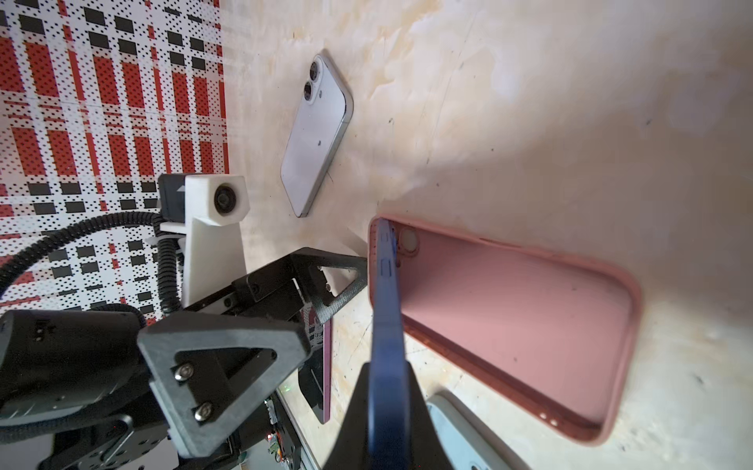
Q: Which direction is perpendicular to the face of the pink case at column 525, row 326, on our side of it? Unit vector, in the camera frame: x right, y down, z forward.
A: [-0.75, 0.13, -0.65]
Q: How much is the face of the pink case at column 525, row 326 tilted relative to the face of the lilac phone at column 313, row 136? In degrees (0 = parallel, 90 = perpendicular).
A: 1°.
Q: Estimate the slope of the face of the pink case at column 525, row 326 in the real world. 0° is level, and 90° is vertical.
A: 1°.
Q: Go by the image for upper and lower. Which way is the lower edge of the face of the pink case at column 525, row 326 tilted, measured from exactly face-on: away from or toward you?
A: Away from me.
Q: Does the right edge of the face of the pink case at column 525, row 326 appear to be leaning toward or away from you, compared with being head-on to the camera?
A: Toward me.
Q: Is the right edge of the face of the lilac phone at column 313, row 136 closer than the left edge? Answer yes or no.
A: Yes.
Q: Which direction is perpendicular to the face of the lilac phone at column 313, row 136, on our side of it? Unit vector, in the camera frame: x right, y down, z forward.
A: [-0.76, 0.14, -0.64]
